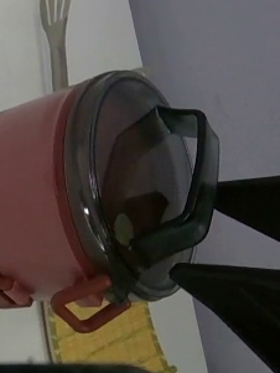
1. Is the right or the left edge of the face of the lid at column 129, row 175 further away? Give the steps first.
Normal (right, down, forward): [0.85, -0.19, -0.49]
Result: right
